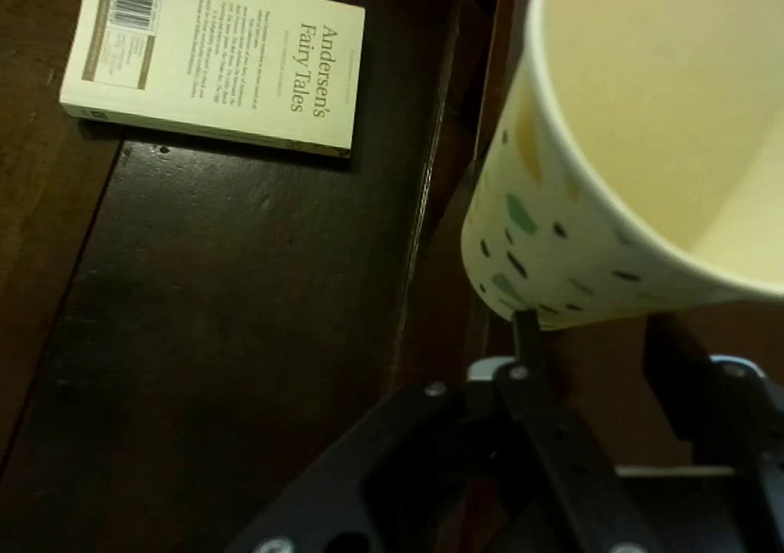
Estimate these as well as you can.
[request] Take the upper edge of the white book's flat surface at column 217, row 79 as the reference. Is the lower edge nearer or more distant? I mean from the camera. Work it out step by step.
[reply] Normal (right, down, forward): x=0.11, y=-0.24, z=-0.97
Result: Nearer.
